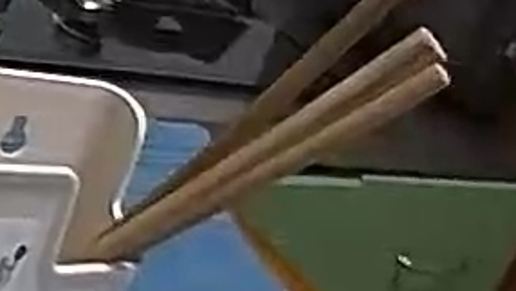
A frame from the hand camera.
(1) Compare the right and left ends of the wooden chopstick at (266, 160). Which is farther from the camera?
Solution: Left
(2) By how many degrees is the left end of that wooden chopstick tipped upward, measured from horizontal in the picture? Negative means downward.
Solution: -30
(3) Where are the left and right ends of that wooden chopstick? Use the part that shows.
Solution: (81, 262) and (444, 53)
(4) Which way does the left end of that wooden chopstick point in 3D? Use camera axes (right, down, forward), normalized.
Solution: (-0.87, 0.47, 0.16)
